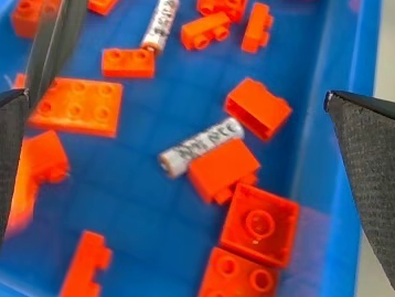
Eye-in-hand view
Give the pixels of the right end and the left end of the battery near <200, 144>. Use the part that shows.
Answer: <238, 121> and <162, 168>
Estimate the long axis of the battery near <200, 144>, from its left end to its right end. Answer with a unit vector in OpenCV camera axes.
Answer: [0.81, -0.50, 0.32]
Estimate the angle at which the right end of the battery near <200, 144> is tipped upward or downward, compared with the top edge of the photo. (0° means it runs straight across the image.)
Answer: Upward by 31°.
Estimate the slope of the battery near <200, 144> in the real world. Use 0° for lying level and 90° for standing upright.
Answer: 3°.
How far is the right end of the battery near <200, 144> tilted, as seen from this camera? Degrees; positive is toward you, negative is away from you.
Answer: -19
